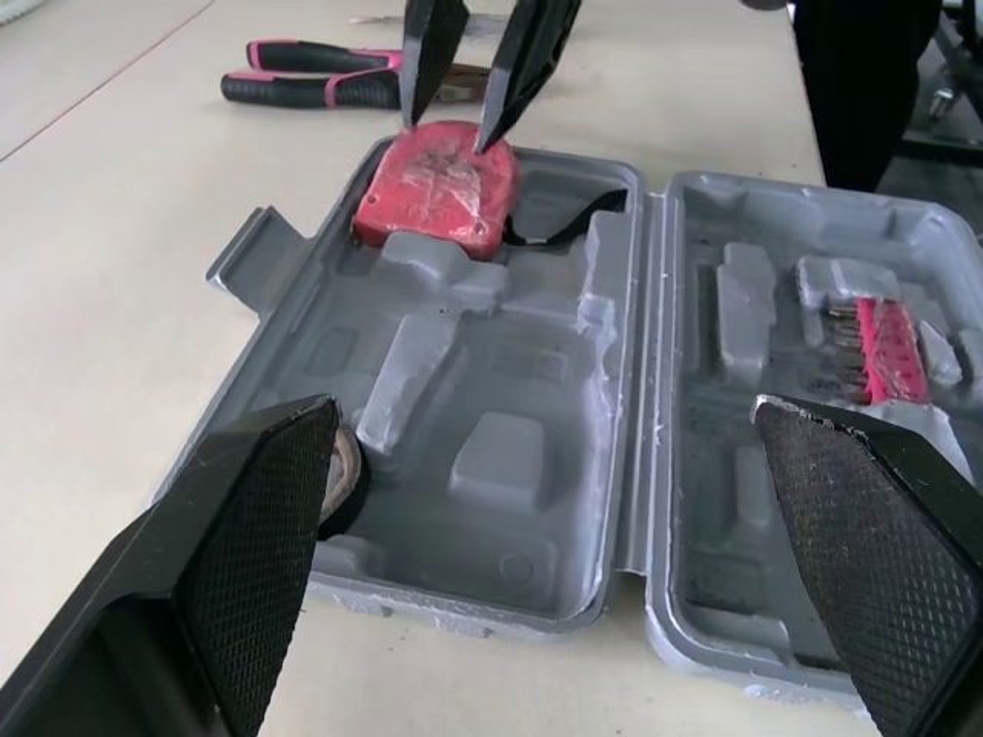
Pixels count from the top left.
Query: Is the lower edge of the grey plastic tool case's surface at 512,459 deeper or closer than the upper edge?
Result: Closer
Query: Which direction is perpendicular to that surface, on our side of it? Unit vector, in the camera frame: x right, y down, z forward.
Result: (-0.01, -0.63, -0.77)
